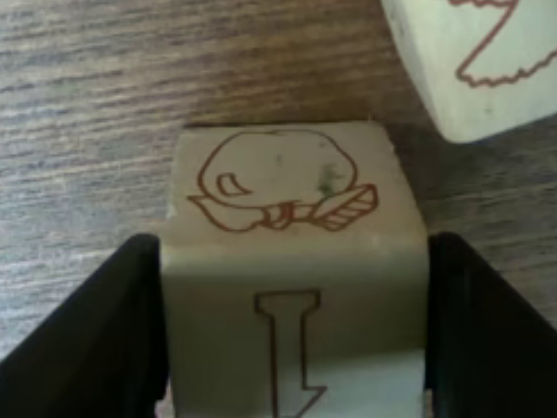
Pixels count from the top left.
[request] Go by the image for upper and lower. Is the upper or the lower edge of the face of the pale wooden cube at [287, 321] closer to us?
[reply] upper
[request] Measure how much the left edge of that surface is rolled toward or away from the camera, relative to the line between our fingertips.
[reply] 2° toward
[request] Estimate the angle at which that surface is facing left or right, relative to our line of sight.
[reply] 1° right
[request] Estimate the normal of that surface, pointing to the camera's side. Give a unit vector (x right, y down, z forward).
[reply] x=0.00, y=0.50, z=-0.87
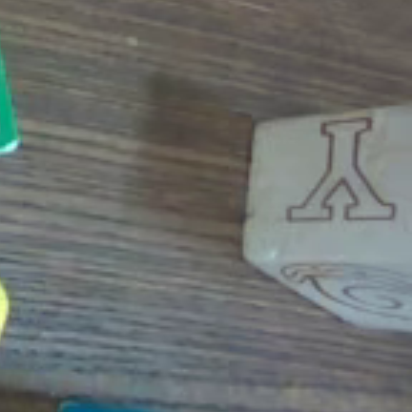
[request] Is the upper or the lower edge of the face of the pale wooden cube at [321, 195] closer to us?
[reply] lower
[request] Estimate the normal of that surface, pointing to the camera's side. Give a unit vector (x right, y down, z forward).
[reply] x=-0.61, y=-0.39, z=-0.69
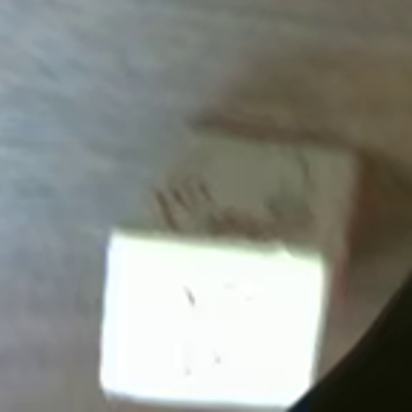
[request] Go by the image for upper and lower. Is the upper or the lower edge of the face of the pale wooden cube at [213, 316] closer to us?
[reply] upper
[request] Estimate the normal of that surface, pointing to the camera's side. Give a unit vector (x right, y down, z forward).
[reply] x=-0.26, y=0.57, z=-0.78
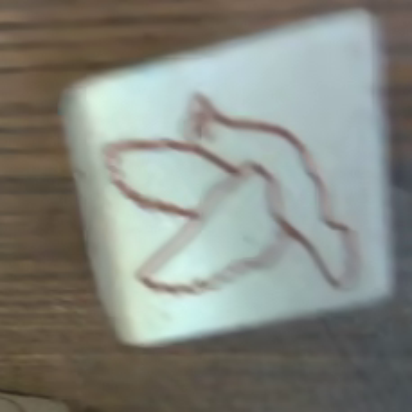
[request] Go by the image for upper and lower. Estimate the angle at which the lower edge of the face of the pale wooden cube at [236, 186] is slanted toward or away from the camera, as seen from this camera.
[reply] 3° away
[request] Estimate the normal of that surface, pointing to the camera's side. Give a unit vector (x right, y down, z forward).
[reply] x=0.26, y=0.08, z=-0.96
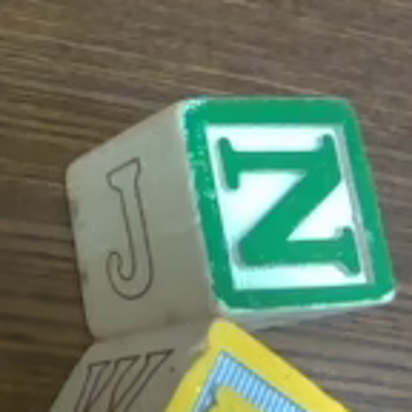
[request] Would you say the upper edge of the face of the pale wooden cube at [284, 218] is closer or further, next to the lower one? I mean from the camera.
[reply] further
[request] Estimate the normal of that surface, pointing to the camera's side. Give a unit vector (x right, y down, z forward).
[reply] x=0.56, y=-0.27, z=-0.78
